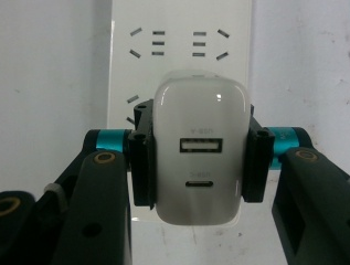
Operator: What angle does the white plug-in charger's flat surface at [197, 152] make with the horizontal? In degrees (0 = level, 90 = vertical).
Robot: 12 deg
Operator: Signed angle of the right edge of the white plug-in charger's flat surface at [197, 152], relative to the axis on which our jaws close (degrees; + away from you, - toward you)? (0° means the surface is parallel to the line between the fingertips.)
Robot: -2
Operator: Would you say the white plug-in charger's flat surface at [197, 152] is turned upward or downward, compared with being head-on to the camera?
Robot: down
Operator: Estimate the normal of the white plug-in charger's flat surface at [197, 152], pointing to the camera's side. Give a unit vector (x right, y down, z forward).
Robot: x=-0.01, y=0.23, z=-0.97
